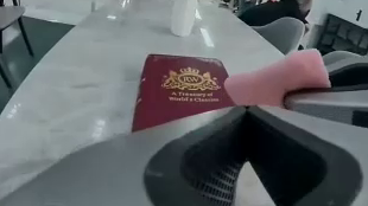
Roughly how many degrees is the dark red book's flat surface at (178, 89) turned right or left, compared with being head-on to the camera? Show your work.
Normal (right, down, forward): (0.09, -0.72, -0.69)
Result: 8° right
